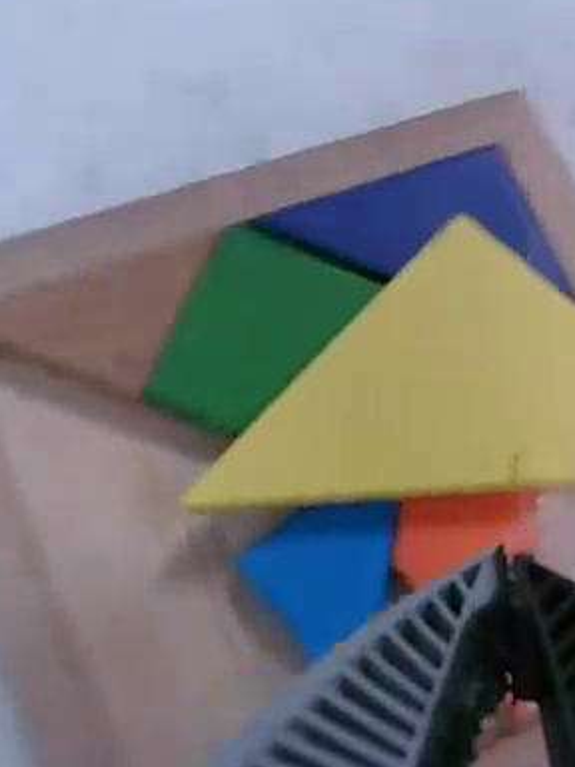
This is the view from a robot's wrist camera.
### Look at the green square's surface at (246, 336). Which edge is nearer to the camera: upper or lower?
lower

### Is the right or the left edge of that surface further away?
left

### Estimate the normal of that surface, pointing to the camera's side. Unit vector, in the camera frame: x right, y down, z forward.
(-0.15, -0.18, -0.97)

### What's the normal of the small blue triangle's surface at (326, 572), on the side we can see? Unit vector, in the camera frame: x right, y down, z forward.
(-0.13, -0.17, -0.98)

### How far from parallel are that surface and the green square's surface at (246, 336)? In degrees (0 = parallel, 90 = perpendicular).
1°

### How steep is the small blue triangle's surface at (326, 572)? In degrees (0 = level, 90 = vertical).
2°

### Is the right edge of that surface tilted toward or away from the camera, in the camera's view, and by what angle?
5° toward

